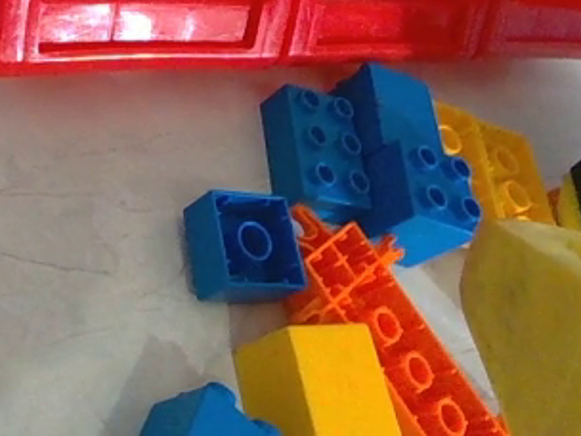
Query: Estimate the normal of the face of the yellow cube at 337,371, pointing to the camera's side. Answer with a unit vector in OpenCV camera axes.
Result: (0.57, -0.35, -0.74)
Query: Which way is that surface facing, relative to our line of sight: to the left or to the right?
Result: Right
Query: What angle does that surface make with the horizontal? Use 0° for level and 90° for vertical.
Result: 2 degrees
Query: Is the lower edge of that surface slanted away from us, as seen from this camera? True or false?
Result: False
